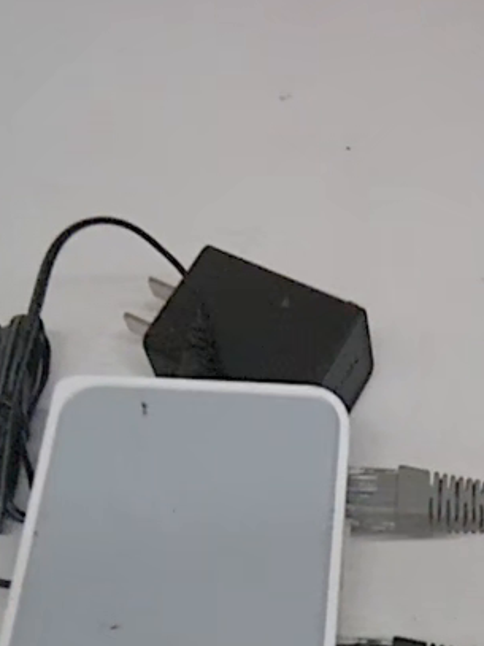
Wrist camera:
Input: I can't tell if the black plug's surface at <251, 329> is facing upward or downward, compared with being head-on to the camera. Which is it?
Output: upward
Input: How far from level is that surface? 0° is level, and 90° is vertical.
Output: 11°
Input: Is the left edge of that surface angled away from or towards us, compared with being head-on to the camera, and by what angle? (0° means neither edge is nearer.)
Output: 4° away from us
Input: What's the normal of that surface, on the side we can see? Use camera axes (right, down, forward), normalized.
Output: [-0.05, -0.65, -0.75]
